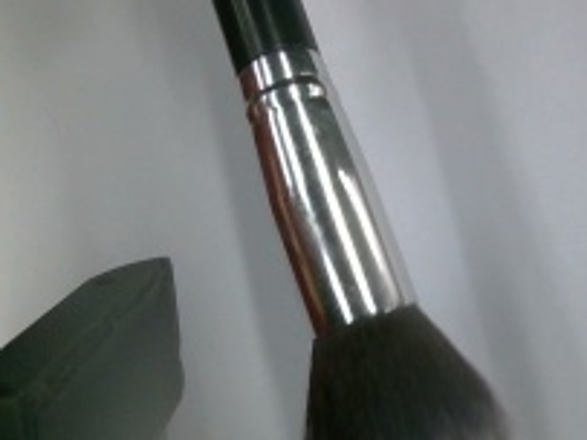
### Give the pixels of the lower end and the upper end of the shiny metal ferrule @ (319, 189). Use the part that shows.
(361, 319) and (275, 52)

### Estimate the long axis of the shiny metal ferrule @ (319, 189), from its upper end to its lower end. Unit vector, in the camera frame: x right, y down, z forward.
x=0.29, y=0.93, z=-0.23

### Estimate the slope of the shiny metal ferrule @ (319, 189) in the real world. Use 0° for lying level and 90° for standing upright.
4 degrees.

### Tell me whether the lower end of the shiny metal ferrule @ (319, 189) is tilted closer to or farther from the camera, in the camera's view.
Closer.

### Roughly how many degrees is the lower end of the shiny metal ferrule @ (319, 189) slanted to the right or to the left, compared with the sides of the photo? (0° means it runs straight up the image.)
Right by 18 degrees.

